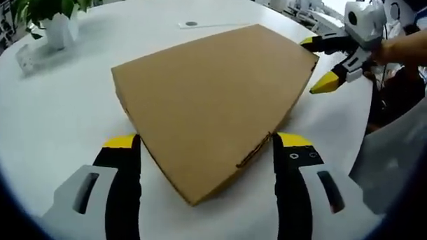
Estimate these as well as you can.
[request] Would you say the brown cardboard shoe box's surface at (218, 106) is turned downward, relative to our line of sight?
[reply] no
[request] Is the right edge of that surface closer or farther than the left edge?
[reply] farther
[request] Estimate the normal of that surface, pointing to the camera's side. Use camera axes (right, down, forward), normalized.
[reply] (0.13, -0.52, -0.85)
